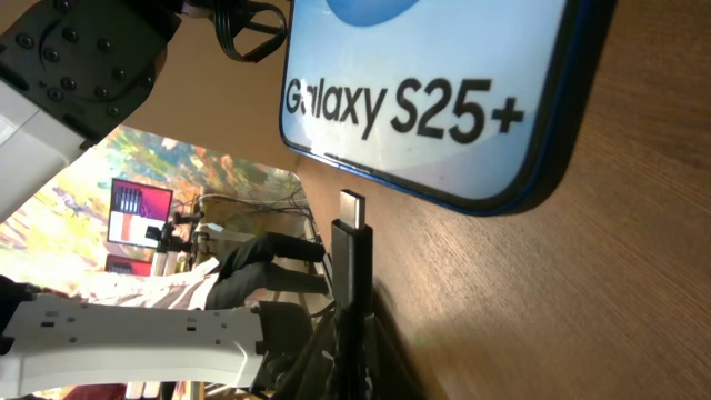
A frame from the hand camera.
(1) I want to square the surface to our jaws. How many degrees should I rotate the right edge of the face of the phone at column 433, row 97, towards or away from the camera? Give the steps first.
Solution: Normal (right, down, forward): (-0.79, 0.00, -0.61)
Line between the fingertips: (1.00, 0.01, 0.00)
Result: turn it 52° away from the camera
